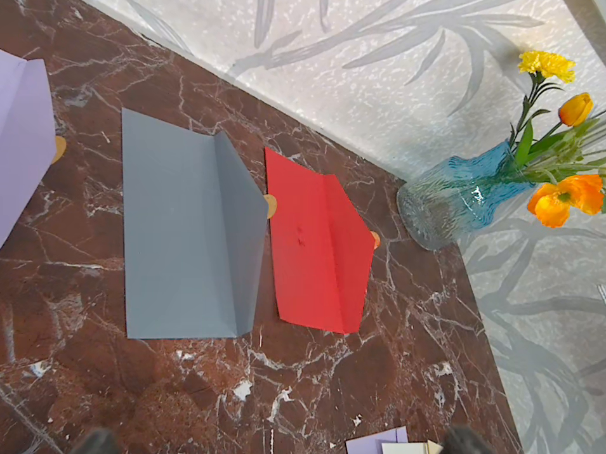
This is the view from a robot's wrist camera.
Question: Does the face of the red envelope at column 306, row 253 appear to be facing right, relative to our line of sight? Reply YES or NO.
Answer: YES

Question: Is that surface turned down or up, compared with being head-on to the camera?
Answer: Up

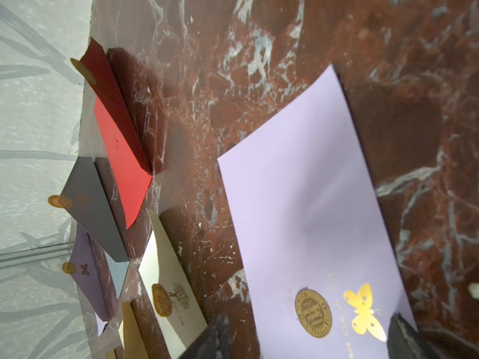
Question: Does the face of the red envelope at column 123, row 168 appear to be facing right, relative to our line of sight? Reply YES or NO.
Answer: NO

